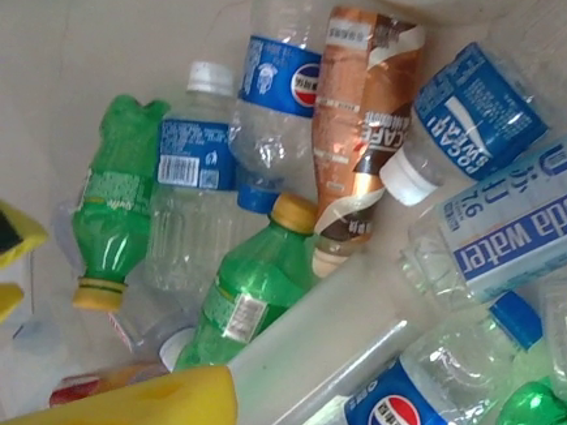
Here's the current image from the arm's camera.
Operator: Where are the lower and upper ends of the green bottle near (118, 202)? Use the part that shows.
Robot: (101, 310) and (134, 95)
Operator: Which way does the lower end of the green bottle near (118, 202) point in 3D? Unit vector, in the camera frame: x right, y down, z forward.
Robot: x=-0.10, y=0.99, z=-0.14
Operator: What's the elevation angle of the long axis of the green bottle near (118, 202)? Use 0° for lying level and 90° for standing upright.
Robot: 9°.
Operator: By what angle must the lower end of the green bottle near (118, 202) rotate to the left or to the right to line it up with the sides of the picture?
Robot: Turn it to the right by 9°.
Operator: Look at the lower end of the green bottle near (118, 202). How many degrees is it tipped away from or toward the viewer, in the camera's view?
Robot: Toward the viewer by 7°.
